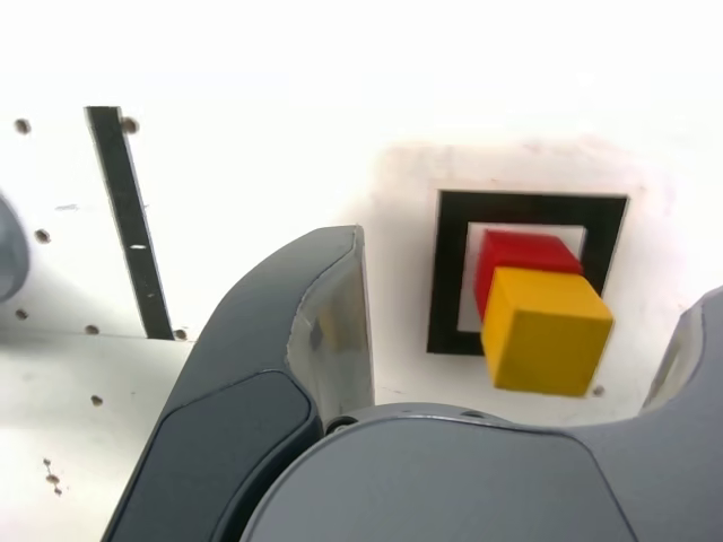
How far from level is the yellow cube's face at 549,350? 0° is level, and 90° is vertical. 2°
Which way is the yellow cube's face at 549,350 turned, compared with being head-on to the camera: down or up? Down
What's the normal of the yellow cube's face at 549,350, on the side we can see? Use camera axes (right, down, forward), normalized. (-0.13, 0.43, -0.90)
